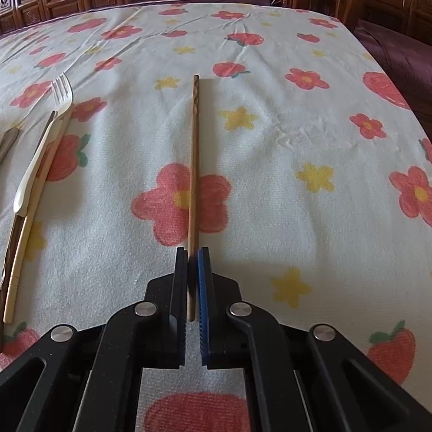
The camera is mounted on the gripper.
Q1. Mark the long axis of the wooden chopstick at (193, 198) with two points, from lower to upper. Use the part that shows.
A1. (191, 321) and (195, 74)

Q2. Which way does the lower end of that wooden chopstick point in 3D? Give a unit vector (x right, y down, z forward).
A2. x=0.03, y=0.83, z=-0.56

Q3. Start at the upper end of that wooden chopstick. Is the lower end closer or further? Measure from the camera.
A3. Closer.

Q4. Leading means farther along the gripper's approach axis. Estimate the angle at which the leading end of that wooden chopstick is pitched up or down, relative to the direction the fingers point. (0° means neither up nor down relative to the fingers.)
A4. 36° up.

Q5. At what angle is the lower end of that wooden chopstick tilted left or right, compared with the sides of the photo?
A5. 1° left.

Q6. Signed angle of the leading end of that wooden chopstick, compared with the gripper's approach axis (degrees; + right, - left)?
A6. 1

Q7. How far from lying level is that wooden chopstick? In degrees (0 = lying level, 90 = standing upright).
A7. 2°.

